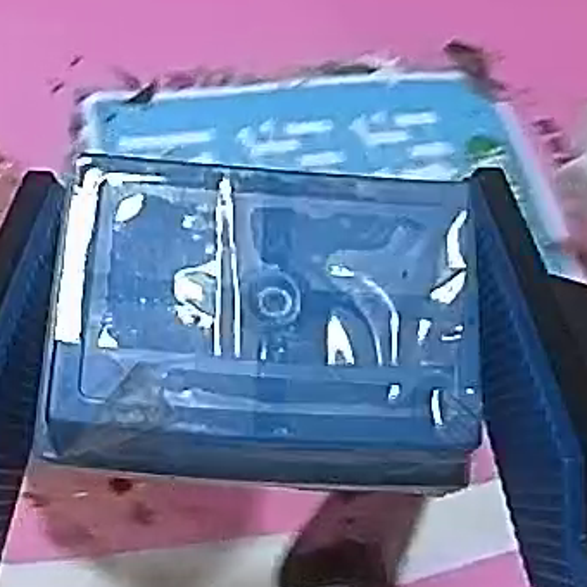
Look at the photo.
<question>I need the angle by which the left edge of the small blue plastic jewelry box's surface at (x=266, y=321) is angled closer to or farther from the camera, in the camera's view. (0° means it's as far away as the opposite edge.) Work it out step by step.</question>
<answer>Normal (right, down, forward): (0.16, -0.25, -0.95)
Result: Closer to the camera by 8°.</answer>
